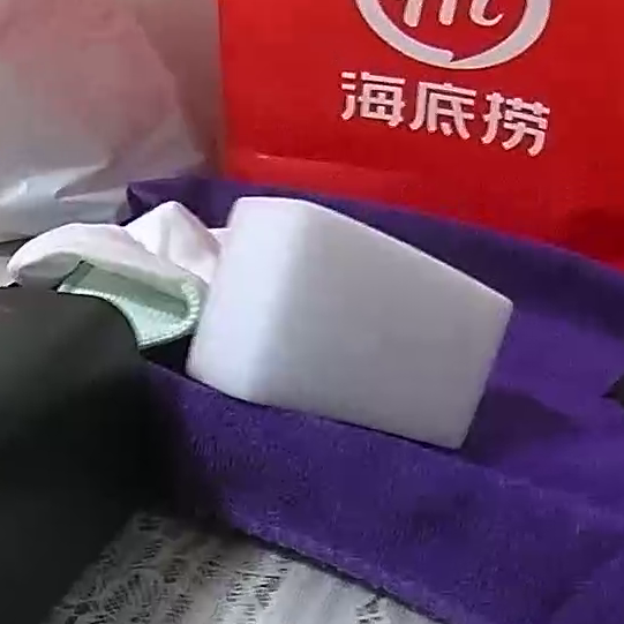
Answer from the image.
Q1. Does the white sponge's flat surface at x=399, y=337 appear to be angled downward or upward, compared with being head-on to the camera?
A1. Down.

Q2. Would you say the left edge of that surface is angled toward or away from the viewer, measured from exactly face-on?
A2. Toward.

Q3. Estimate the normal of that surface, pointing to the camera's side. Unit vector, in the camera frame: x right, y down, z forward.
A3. x=0.63, y=0.16, z=-0.76

